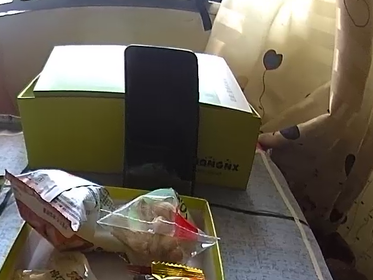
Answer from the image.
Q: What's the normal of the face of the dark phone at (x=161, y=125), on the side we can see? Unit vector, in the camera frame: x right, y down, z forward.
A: x=0.09, y=0.04, z=-1.00
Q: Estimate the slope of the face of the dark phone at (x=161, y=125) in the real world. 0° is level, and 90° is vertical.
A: 69°
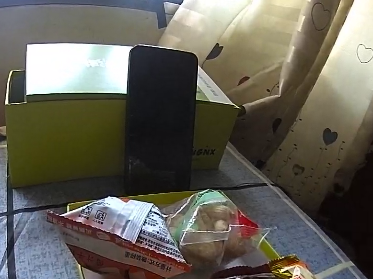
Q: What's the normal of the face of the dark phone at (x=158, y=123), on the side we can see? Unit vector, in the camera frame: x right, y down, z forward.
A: x=0.46, y=0.10, z=-0.88
